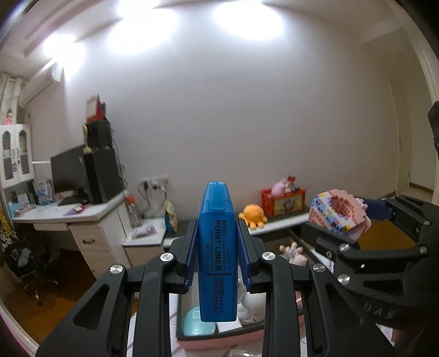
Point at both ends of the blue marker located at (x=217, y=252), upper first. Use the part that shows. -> (x=215, y=181) and (x=218, y=321)
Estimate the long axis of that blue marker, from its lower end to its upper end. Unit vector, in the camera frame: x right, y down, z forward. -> [-0.03, -0.87, 0.48]
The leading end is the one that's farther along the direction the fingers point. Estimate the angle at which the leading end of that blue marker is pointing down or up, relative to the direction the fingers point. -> up by 46 degrees
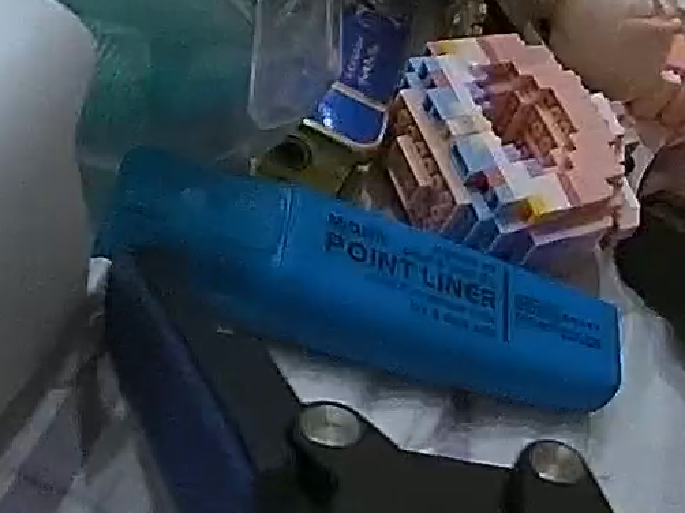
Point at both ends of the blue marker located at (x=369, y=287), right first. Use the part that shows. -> (x=618, y=384) and (x=114, y=184)
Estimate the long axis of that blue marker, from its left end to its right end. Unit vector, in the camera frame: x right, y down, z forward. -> [0.87, 0.36, 0.34]
